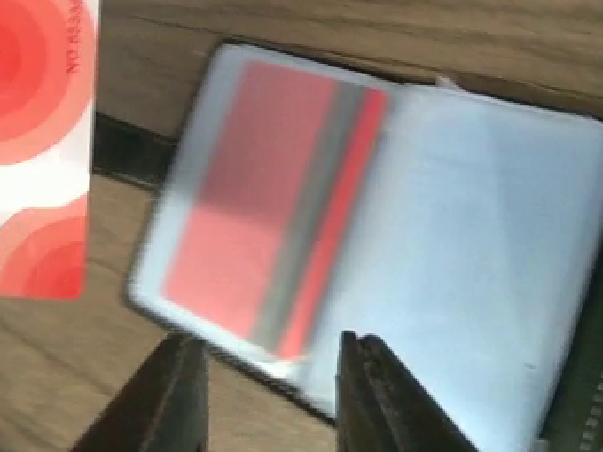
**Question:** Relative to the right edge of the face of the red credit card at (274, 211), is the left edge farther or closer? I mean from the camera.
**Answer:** farther

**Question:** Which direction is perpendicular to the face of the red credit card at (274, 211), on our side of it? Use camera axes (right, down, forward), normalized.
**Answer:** (-0.46, -0.13, -0.88)

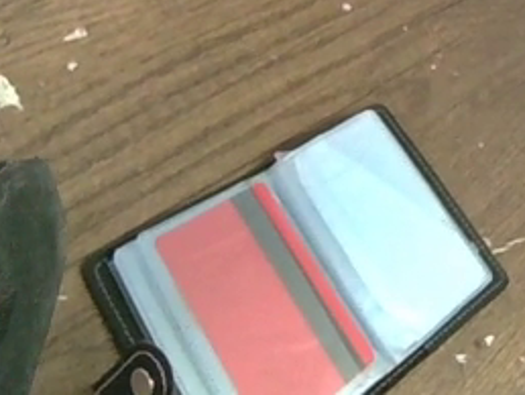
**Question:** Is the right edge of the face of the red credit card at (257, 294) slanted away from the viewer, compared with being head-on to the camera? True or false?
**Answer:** true

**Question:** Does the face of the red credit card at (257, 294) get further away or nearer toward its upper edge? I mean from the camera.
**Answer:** further away

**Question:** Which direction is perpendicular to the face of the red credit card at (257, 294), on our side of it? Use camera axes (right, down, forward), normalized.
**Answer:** (0.28, -0.40, -0.87)

